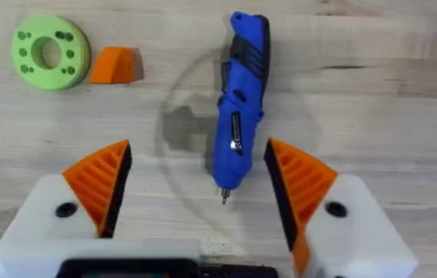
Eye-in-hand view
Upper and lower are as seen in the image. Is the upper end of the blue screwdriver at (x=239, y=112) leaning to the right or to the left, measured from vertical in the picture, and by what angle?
Right by 9 degrees
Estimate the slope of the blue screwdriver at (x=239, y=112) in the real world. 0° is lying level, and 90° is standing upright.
3 degrees
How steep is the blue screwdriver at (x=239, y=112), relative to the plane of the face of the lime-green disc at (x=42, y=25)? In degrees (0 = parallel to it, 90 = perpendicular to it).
3 degrees
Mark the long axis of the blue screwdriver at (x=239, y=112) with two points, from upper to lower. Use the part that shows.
(x=255, y=13) and (x=223, y=204)
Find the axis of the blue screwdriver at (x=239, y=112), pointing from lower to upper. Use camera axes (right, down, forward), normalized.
(0.15, -0.98, -0.16)
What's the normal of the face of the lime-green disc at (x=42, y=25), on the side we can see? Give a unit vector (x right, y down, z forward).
(0.04, 0.21, -0.98)
